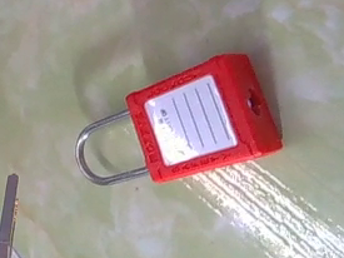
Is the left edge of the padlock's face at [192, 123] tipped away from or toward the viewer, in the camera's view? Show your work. Normal (right, down, forward): x=-0.48, y=0.08, z=-0.87
Result: away from the viewer
